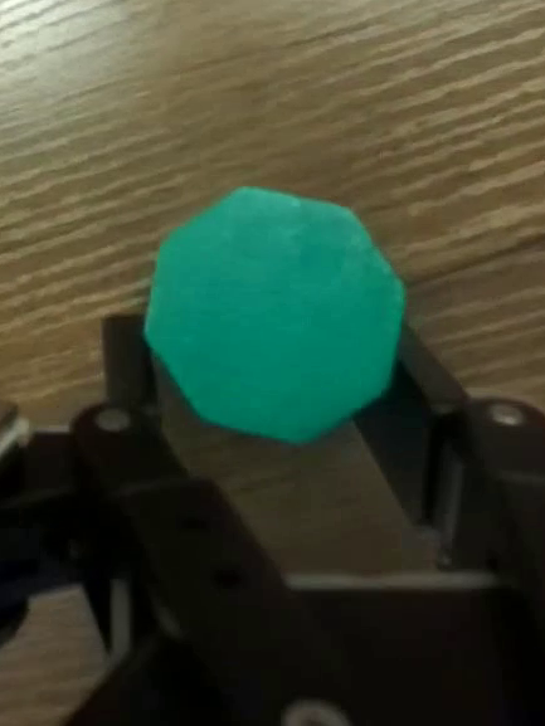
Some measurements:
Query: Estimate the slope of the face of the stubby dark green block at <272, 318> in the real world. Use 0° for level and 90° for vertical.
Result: 8 degrees
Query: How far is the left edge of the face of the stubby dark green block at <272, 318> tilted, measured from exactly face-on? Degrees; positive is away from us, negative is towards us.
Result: -4
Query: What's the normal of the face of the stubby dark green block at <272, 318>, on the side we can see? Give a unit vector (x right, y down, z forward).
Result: [0.07, 0.01, -1.00]
